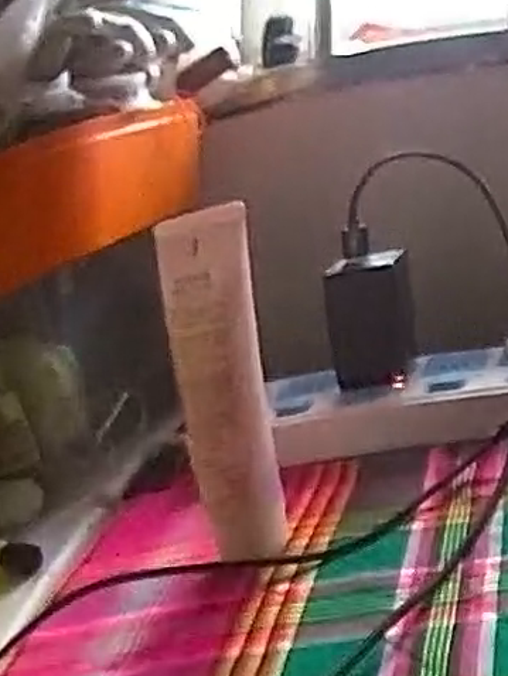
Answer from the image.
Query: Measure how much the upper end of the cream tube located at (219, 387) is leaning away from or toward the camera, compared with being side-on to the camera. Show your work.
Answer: Ends: upper (200, 209); lower (254, 563)
Axis, lower to upper (right, down, forward): (-0.19, -0.97, -0.12)
Result: Toward by 10 degrees.
